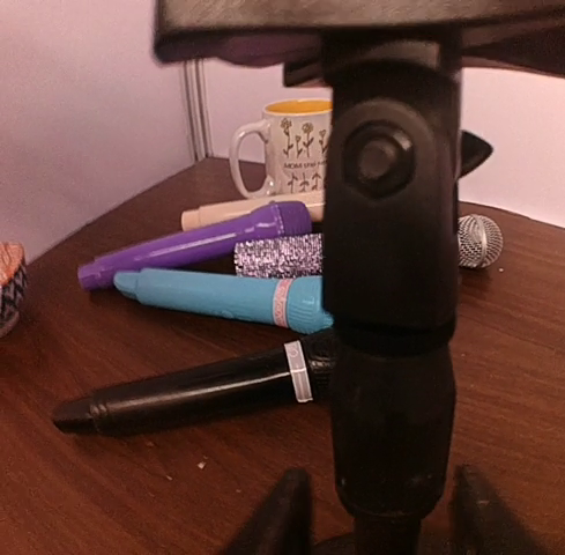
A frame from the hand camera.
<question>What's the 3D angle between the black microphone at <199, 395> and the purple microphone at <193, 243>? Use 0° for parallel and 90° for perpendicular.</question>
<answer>2°.</answer>
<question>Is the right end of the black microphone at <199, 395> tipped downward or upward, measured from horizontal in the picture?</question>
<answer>Up.</answer>
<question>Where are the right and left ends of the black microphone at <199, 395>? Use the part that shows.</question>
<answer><342, 361> and <53, 422></answer>
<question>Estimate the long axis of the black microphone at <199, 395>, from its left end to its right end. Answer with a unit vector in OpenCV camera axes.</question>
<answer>x=0.98, y=-0.22, z=0.03</answer>
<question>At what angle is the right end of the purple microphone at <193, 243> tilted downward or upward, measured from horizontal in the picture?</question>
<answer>15° up.</answer>
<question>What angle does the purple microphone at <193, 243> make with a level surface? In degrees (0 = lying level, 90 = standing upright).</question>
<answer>4°.</answer>
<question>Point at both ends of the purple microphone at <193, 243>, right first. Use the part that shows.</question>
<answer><309, 214> and <78, 276></answer>
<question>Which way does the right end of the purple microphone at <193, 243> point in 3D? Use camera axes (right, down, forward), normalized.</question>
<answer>x=0.97, y=-0.25, z=0.06</answer>
